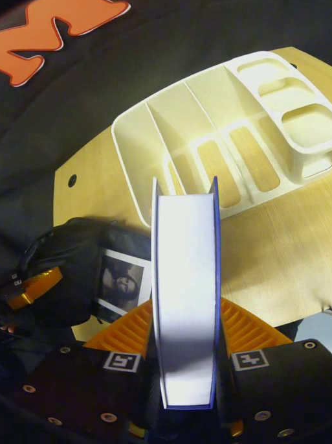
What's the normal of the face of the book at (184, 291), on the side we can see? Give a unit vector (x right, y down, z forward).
x=-0.07, y=-0.21, z=-0.98
